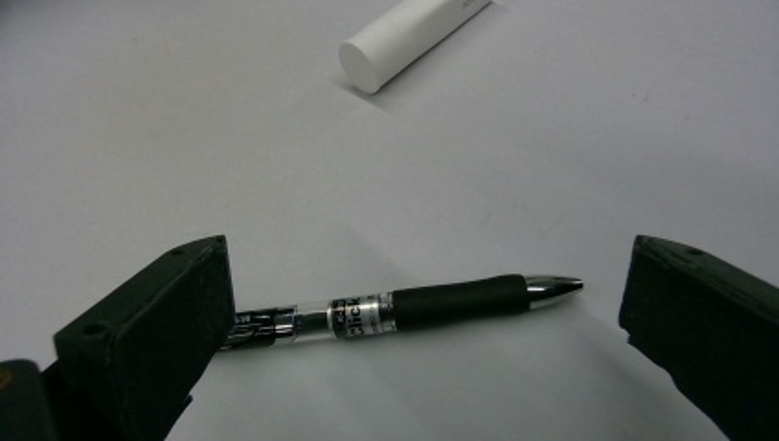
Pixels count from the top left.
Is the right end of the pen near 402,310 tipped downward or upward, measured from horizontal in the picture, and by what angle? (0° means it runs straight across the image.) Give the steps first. Ends: right 582,285; left 222,333
Result: 8° up
